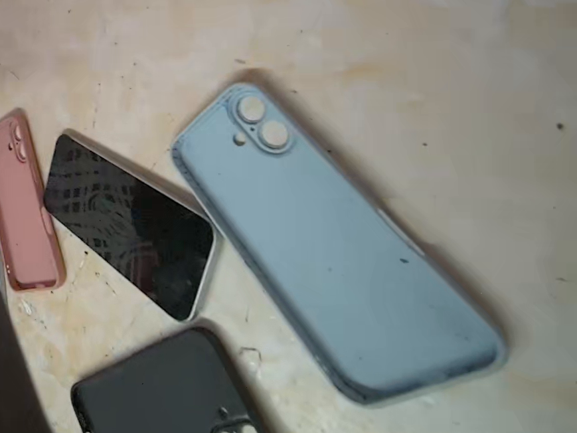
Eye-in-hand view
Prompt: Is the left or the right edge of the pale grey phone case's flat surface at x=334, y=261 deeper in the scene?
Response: Left

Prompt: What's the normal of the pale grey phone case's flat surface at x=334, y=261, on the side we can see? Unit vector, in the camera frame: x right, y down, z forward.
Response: [-0.38, 0.15, -0.91]

